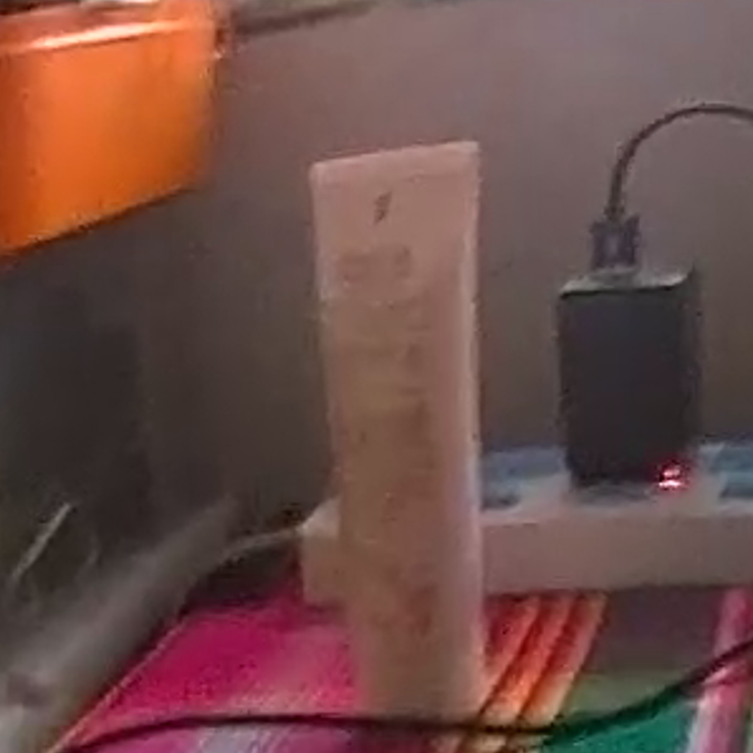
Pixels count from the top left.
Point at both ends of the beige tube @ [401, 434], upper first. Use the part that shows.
[398, 150] and [419, 720]
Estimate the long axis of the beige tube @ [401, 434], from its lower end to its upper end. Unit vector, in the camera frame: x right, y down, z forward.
[-0.08, -0.99, -0.12]
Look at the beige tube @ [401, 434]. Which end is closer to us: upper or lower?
upper
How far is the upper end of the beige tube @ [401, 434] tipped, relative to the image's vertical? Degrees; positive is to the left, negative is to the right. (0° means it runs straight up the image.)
2
